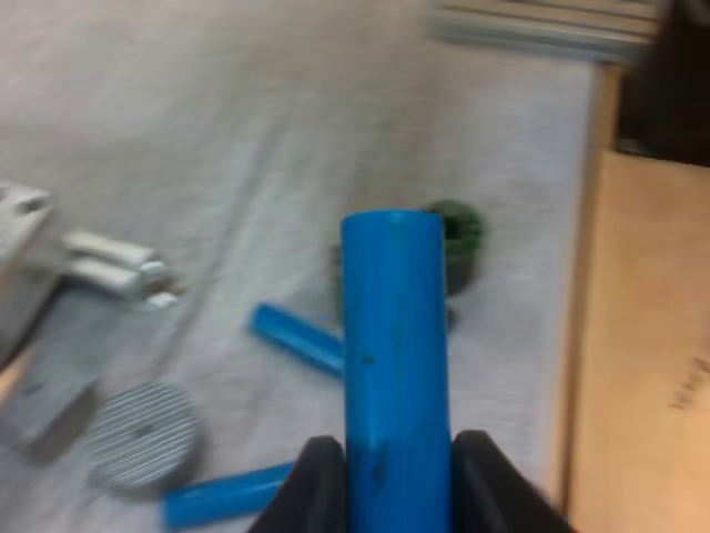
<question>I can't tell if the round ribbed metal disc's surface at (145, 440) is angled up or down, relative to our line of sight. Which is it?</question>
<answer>up</answer>
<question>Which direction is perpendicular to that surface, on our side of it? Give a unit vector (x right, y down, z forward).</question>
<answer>x=-0.02, y=-0.54, z=-0.84</answer>
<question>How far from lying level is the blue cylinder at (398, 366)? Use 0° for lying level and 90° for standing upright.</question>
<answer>27°</answer>
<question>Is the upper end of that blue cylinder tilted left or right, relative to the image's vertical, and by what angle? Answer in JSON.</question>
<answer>{"direction": "left", "degrees": 2}</answer>
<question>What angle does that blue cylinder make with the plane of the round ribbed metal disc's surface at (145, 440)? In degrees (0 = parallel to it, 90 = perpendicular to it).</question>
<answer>26°</answer>
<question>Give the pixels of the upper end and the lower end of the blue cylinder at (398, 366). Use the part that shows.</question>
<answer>(393, 211) and (403, 532)</answer>
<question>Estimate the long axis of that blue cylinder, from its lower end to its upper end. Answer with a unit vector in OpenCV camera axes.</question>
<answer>x=-0.03, y=-0.99, z=0.12</answer>
